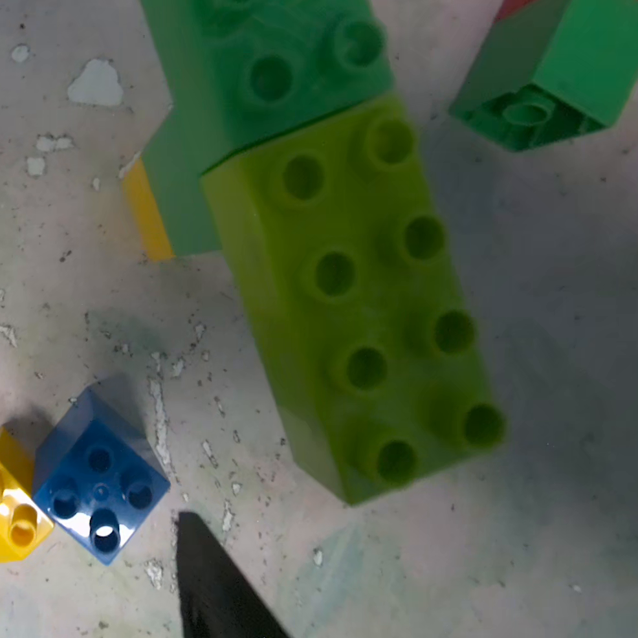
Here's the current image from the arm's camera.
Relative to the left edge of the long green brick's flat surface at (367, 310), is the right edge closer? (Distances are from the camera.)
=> no
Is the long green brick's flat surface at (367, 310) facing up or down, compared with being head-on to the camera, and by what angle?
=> 5 degrees down
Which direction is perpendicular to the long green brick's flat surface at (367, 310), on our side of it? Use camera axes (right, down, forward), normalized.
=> [0.52, 0.09, -0.85]
